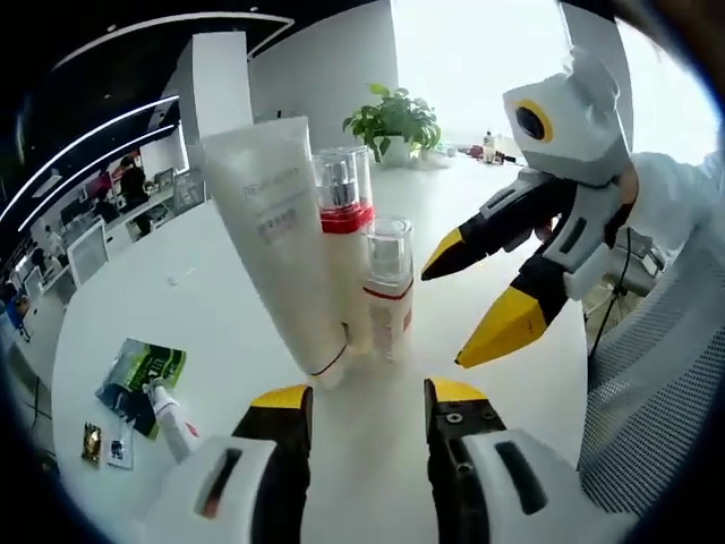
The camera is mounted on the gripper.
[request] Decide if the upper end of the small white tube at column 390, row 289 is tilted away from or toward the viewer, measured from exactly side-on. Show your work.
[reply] Ends: upper column 390, row 216; lower column 389, row 362
Axis, lower to upper (right, down, forward): [-0.06, -0.85, -0.53]
Result: toward
